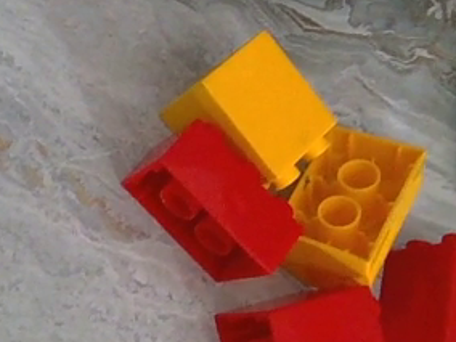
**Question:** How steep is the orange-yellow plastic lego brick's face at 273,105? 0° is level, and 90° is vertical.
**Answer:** 2°

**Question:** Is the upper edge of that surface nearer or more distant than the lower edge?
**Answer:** More distant

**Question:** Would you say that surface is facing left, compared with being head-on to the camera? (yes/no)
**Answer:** No

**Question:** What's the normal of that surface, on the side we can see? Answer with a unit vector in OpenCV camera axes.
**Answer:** x=0.48, y=-0.22, z=-0.85

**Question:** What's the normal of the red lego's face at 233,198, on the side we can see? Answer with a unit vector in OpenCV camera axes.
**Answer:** x=0.46, y=-0.25, z=-0.85

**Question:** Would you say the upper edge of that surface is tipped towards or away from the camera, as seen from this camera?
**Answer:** Away

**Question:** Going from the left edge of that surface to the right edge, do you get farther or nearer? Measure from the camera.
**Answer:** Farther

